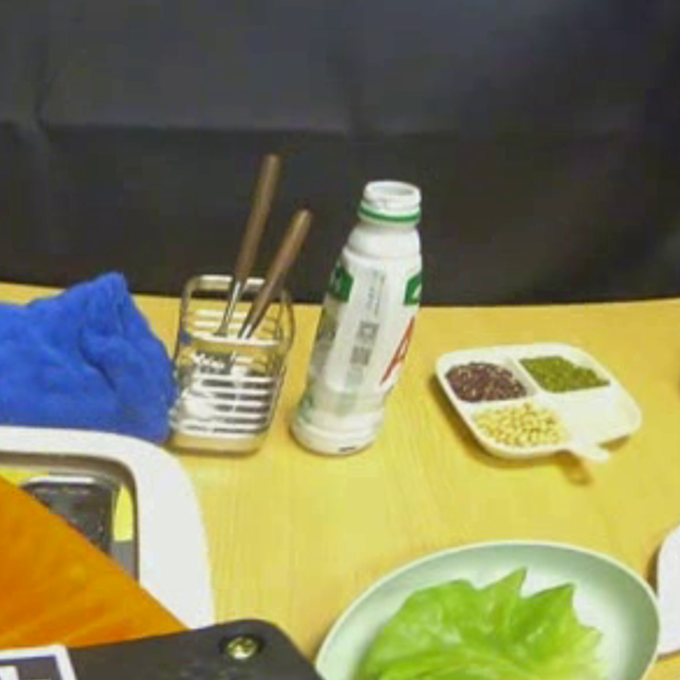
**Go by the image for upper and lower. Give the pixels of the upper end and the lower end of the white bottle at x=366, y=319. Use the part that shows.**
x=393, y=181 and x=325, y=454

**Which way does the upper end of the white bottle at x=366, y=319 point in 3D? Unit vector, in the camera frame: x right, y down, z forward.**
[0.18, -0.90, -0.39]

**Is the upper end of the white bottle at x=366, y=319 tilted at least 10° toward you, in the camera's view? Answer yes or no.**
Yes

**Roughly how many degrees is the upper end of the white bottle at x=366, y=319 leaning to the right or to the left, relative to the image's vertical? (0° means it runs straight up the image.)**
To the right by 14°

